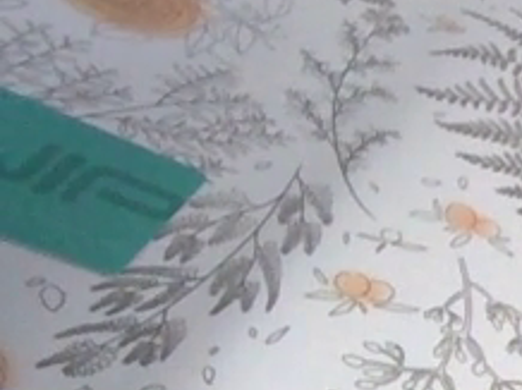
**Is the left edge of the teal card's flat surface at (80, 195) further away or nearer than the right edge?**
nearer

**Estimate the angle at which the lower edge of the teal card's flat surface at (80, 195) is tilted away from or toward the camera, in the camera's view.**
toward by 45 degrees

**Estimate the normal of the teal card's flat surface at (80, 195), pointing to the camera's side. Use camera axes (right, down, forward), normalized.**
x=0.26, y=-0.69, z=-0.67

